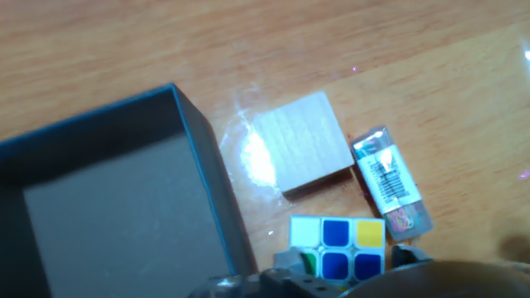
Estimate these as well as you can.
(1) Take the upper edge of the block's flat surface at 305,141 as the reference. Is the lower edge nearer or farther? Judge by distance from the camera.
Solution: Nearer
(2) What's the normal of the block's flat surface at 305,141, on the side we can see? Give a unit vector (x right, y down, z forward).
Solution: [-0.07, -0.13, -0.99]
